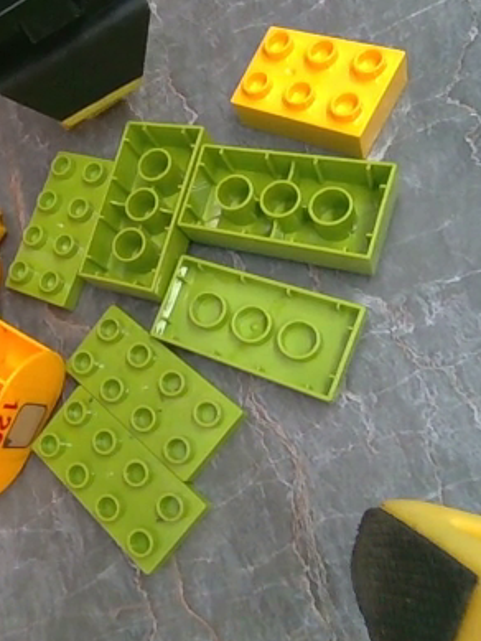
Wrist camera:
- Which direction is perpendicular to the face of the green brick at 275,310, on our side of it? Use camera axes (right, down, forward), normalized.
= [-0.22, -0.22, -0.95]
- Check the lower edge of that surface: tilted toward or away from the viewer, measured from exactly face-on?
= Toward.
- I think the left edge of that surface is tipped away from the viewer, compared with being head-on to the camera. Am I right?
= Yes.
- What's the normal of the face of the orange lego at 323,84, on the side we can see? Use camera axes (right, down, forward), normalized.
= [-0.25, -0.19, -0.95]
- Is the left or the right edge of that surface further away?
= Left.
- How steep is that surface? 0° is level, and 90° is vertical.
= 2°.
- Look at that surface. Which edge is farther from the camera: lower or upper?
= Upper.
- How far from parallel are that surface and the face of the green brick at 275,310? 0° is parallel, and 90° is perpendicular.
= 3°.
